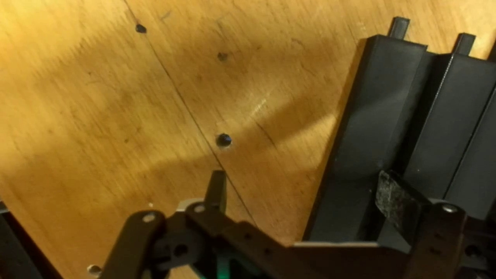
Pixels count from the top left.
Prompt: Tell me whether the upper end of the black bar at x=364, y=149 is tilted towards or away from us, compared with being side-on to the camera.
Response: towards

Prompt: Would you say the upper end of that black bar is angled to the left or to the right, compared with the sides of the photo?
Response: right

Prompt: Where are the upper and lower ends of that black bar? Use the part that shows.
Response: x=406, y=40 and x=325, y=250

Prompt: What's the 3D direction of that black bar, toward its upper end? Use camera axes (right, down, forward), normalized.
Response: (0.24, -0.93, -0.27)

